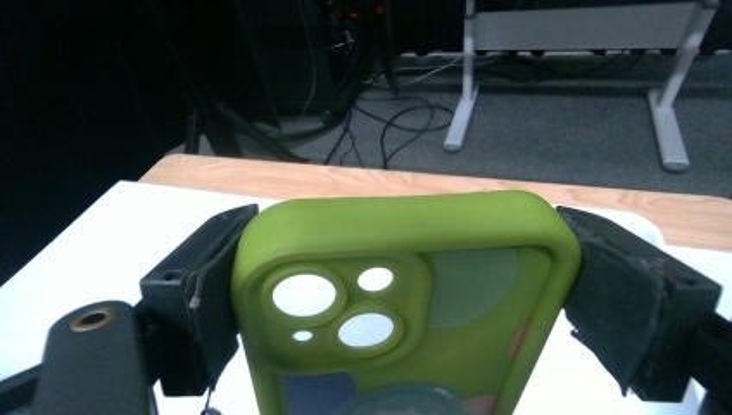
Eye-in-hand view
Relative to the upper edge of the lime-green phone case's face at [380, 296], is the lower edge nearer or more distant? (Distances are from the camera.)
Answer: more distant
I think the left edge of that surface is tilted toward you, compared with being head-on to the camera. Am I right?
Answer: yes
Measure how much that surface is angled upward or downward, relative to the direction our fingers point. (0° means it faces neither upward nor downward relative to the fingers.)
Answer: 12 degrees downward
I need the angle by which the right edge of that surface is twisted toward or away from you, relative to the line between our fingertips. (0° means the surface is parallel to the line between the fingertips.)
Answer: 7 degrees away from me
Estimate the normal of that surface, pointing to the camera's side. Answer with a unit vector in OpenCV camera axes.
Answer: (0.12, 0.50, -0.86)
